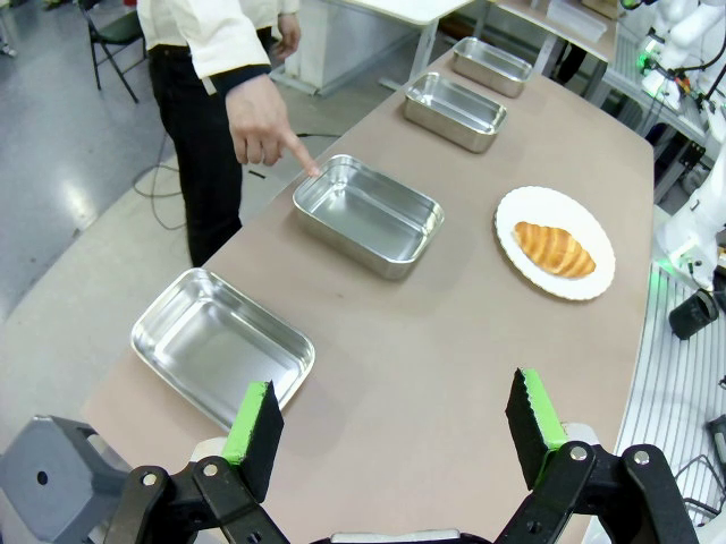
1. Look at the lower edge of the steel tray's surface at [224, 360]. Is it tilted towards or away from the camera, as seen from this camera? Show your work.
Normal (right, down, forward): (0.14, -0.53, -0.84)
Result: Towards the camera.
